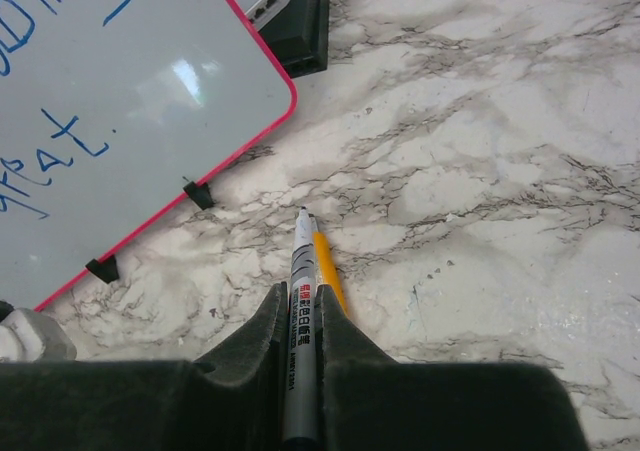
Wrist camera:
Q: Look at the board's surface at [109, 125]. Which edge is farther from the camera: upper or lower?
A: Lower.
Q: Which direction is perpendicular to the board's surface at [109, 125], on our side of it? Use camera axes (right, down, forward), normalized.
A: [0.24, 0.58, -0.78]
